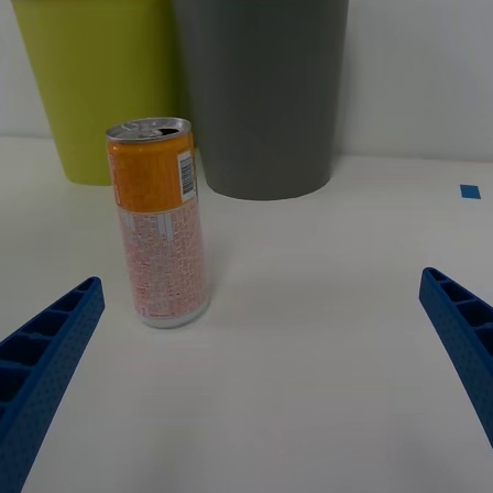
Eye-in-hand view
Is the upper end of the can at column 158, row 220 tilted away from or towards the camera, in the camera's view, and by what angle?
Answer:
28° towards the camera
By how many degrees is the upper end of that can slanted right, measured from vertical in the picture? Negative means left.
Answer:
-8
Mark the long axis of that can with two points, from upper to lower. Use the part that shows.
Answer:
column 144, row 118 and column 173, row 327
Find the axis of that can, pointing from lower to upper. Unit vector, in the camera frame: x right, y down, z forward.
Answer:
(-0.05, -0.85, -0.52)
